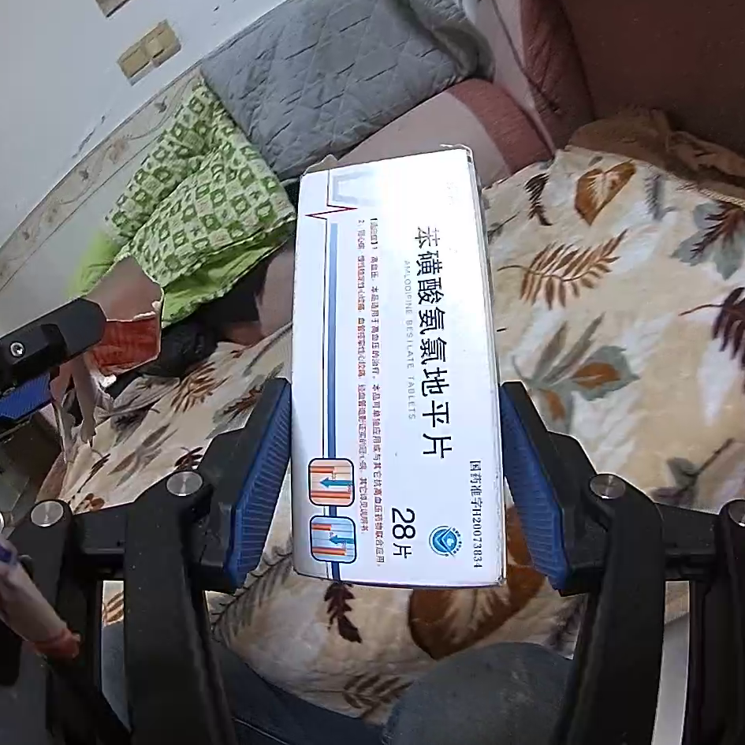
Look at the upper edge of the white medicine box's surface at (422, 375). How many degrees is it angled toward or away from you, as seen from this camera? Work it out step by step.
Normal (right, down, forward): (-0.24, -0.14, -0.96)
Result: 8 degrees away from me
